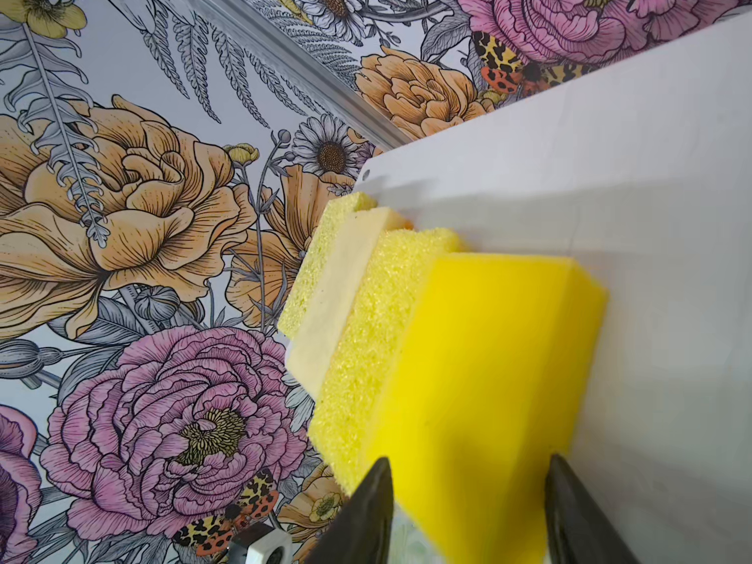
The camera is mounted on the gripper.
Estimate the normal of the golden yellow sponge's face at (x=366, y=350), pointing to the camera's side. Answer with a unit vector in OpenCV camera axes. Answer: x=-0.82, y=-0.36, z=-0.44
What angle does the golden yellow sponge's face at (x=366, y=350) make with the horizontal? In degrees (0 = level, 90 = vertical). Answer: 1°.
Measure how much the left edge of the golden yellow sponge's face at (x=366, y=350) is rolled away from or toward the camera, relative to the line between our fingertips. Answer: Away from the camera by 43°.
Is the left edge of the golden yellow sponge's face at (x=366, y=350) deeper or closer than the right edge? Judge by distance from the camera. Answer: Deeper.
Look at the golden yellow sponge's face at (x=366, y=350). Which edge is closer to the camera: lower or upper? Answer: The lower edge.
